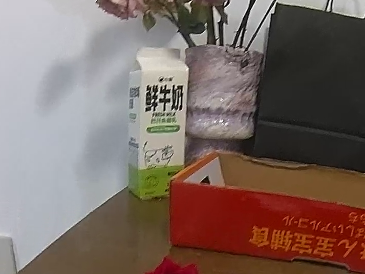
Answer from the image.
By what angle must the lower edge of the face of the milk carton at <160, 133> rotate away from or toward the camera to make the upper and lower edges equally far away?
Turn it toward the camera by 6°.
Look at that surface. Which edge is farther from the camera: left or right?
The right edge.
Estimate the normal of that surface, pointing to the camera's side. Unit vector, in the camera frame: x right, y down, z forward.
(0.37, 0.11, -0.92)
